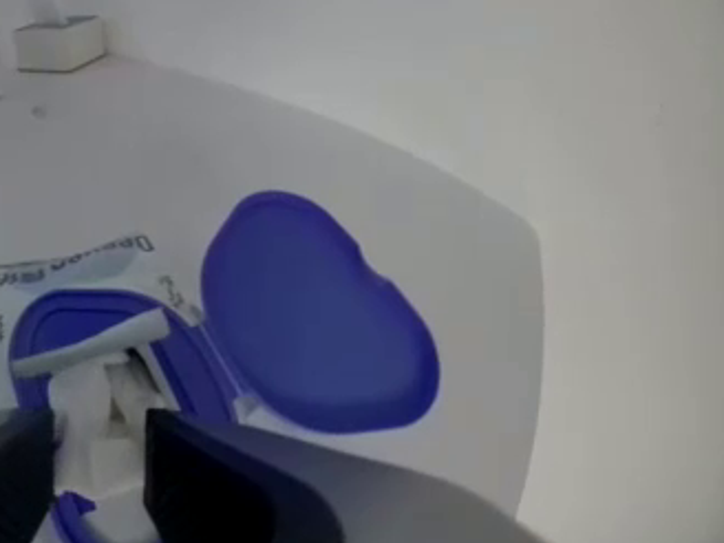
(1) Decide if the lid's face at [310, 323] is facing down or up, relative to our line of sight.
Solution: up
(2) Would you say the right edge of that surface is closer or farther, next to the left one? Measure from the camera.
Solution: farther
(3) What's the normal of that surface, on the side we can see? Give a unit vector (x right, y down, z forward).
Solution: [0.37, -0.40, -0.84]
